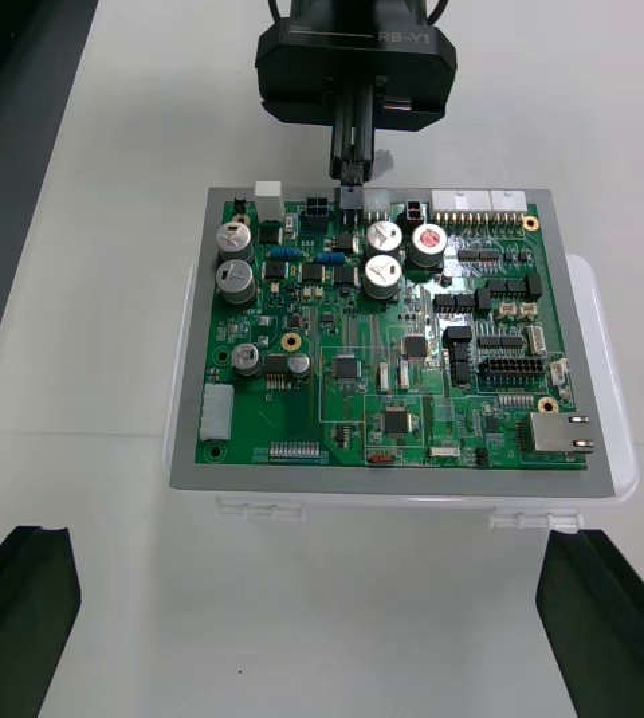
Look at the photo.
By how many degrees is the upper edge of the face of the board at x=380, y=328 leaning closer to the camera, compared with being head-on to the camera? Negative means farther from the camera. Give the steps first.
Normal (right, down, forward): (-0.02, -0.31, -0.95)
Result: -21

